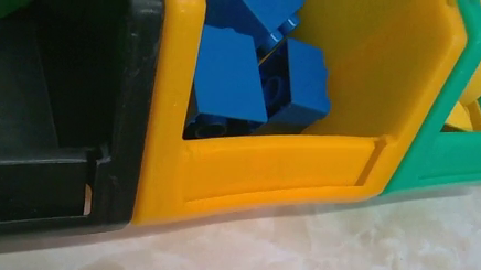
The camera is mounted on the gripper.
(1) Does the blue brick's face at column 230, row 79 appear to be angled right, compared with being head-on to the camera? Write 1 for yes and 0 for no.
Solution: 1
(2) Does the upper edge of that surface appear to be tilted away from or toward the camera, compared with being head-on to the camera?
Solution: Away from the camera
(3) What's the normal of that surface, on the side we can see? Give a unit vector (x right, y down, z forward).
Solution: x=0.57, y=-0.43, z=-0.70
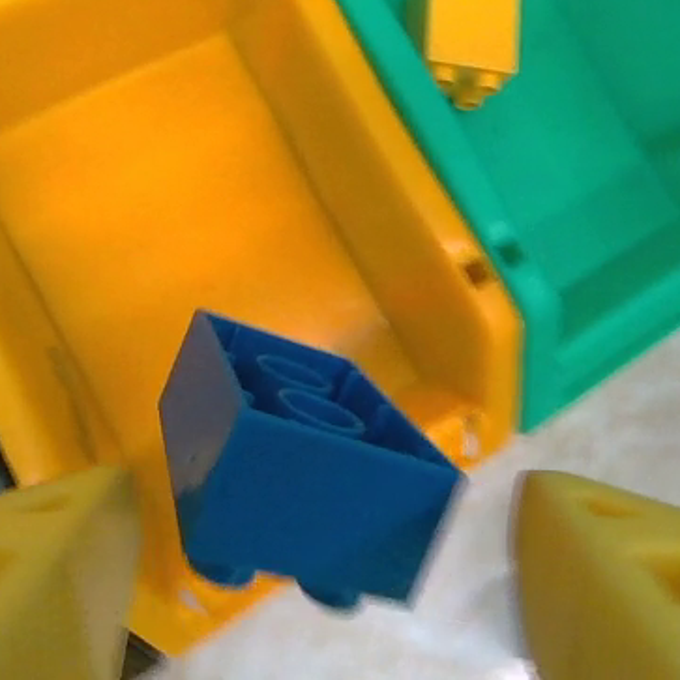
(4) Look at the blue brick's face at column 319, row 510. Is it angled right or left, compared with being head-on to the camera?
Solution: Right
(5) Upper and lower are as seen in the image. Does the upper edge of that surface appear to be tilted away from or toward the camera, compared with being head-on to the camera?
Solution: Toward the camera
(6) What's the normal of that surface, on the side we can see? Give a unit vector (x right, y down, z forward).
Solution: x=0.25, y=0.30, z=-0.92
